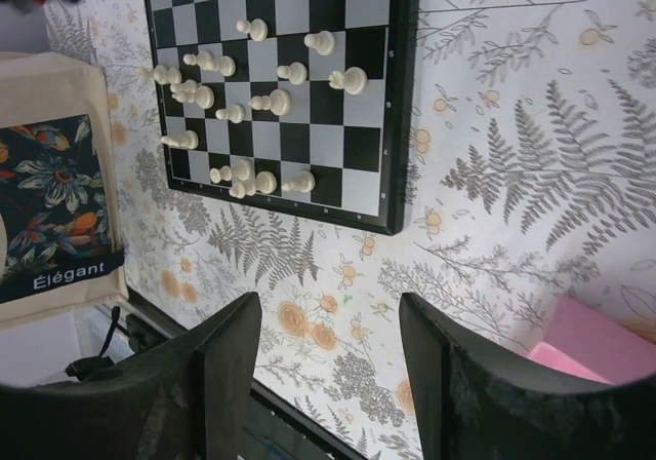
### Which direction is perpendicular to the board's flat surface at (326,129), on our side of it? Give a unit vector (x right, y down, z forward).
[-0.57, 0.25, -0.78]

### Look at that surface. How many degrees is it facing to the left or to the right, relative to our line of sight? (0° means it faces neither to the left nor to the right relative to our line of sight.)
35° left

